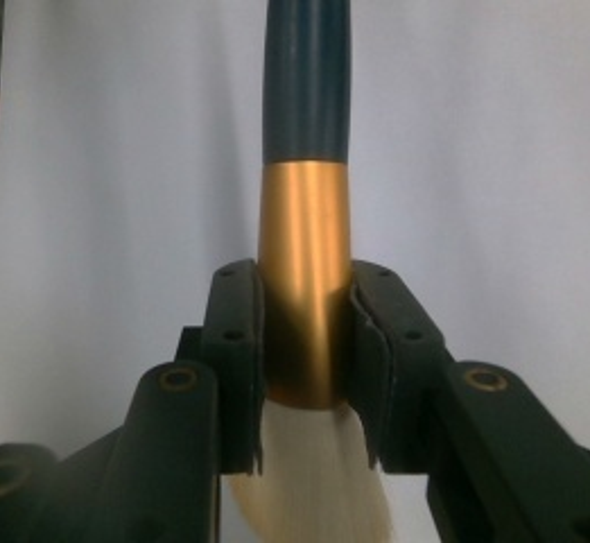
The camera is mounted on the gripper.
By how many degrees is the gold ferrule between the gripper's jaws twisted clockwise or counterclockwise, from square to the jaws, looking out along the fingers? 1° counterclockwise
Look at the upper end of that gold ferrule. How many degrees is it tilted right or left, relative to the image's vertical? 1° left
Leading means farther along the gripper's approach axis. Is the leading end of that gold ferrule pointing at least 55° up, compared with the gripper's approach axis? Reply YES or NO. YES
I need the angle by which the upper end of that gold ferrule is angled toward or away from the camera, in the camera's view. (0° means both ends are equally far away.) 3° toward
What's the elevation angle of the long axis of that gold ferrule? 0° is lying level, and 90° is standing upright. 15°
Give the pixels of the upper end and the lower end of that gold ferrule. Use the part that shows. (x=304, y=162) and (x=306, y=408)
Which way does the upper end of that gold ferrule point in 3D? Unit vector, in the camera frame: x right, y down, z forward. (-0.01, -1.00, -0.02)
